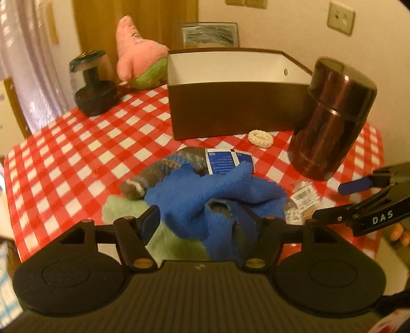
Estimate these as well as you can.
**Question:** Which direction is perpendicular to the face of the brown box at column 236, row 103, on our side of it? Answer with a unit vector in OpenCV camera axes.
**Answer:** (0.15, 0.77, -0.62)

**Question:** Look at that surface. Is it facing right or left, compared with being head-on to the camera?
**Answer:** right

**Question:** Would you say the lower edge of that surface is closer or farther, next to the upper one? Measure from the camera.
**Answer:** farther

